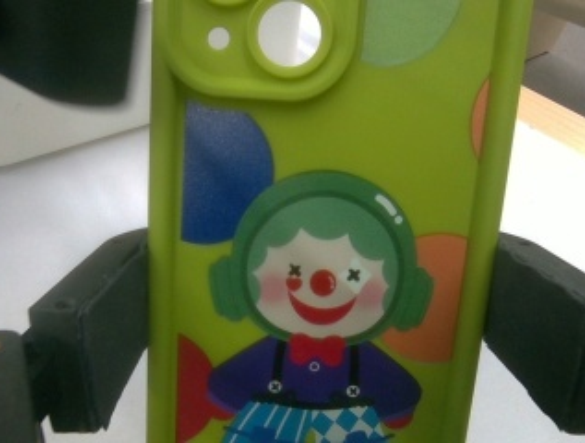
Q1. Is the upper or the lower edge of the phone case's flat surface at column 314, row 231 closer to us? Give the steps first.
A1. Normal (right, down, forward): (0.03, 0.15, -0.99)
Result: Upper

